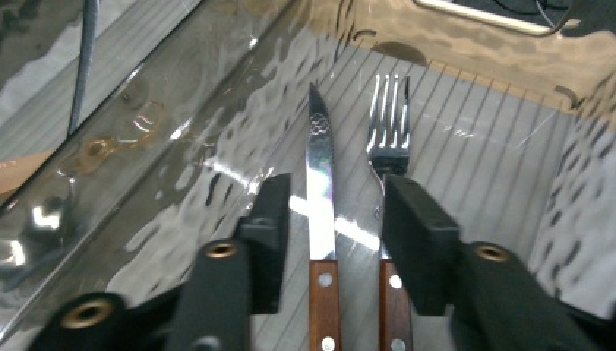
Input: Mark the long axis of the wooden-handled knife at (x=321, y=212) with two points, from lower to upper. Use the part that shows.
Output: (x=326, y=350) and (x=316, y=85)
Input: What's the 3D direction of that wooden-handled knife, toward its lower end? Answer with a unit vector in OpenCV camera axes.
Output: (0.01, 0.87, -0.49)
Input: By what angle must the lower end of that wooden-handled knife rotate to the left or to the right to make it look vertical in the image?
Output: turn it left by 2°
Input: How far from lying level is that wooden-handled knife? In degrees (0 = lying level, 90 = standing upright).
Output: 4°
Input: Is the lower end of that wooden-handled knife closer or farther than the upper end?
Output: closer
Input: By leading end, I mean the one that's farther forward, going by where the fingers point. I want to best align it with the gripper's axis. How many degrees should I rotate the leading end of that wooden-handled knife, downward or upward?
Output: turn it down by 43°
